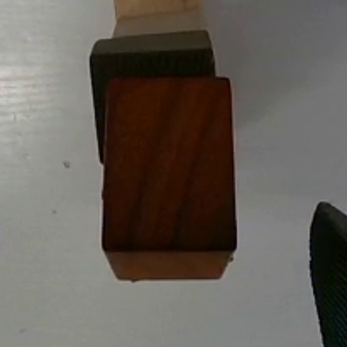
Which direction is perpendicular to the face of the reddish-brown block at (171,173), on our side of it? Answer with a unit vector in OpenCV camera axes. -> [0.01, -0.08, -1.00]
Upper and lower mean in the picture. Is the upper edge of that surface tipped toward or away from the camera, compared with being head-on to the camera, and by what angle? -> Away by 5°
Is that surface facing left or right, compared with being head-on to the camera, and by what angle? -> 0°
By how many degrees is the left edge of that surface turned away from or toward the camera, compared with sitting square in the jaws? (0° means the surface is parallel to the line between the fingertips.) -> Toward by 1°
